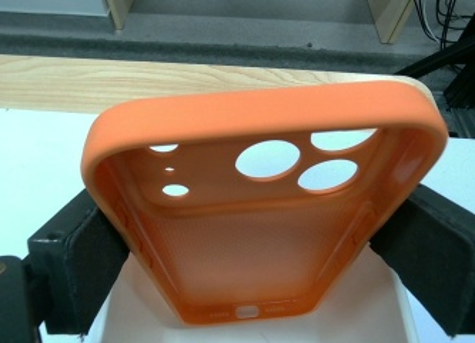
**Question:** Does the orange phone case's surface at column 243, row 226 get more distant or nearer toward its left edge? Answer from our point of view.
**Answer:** nearer

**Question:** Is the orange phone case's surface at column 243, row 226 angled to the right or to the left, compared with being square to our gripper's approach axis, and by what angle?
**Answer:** 4 degrees right

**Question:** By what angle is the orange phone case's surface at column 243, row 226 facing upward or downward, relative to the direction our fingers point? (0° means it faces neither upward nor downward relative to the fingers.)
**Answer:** 30 degrees down

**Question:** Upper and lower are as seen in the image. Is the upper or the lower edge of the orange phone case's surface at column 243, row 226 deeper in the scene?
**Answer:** lower

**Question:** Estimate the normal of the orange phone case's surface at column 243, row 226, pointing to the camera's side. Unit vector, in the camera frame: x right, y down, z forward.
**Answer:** (0.09, 0.74, -0.66)

